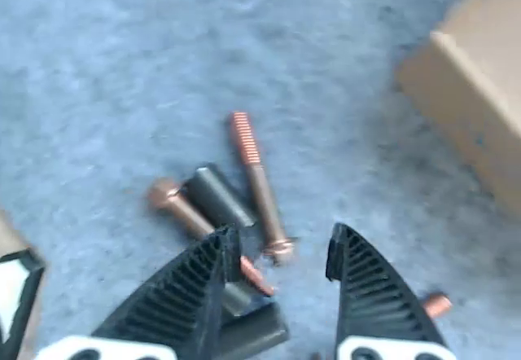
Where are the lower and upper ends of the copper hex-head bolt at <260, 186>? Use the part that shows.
<285, 263> and <236, 111>
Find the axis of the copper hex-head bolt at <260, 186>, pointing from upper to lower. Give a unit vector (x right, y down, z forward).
[0.31, 0.95, 0.01]
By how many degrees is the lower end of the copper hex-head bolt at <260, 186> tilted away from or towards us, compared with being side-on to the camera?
1 deg away from us
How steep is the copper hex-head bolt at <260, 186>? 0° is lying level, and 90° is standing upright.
1 deg
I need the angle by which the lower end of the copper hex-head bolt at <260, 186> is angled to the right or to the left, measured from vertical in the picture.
18 deg to the right
